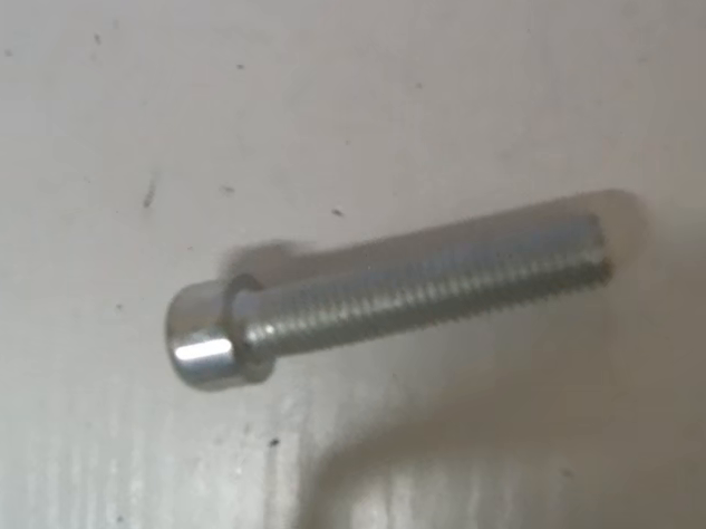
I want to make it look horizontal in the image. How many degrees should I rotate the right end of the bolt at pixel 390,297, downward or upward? turn it downward by 14 degrees
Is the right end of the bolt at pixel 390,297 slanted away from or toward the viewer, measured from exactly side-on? toward the viewer
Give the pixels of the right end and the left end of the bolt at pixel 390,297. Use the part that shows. 606,243 and 169,352
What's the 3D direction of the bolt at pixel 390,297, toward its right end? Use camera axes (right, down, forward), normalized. (0.92, -0.23, -0.32)
